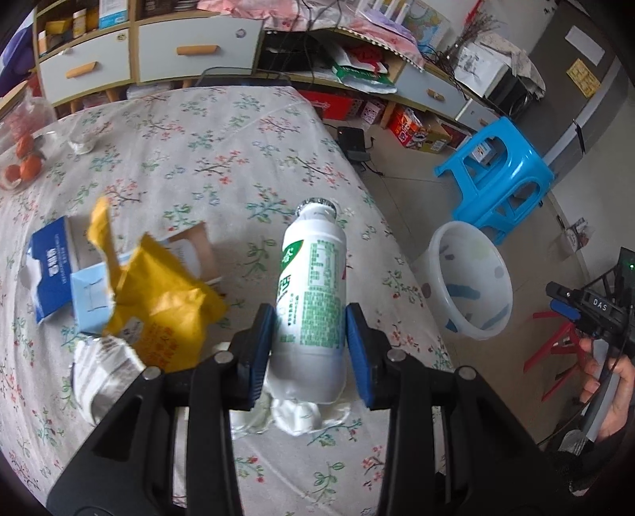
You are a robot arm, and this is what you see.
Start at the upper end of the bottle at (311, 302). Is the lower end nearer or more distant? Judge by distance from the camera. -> Nearer
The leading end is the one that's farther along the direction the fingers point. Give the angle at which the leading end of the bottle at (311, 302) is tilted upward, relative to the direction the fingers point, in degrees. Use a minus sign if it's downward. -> 39
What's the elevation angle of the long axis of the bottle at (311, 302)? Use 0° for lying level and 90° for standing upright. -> 5°
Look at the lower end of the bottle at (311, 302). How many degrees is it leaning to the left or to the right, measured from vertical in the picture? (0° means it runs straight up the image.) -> 2° left
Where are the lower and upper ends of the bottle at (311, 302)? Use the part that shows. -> (307, 403) and (315, 199)
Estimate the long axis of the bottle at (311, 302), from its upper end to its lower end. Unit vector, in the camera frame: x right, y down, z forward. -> (-0.02, 0.83, -0.55)
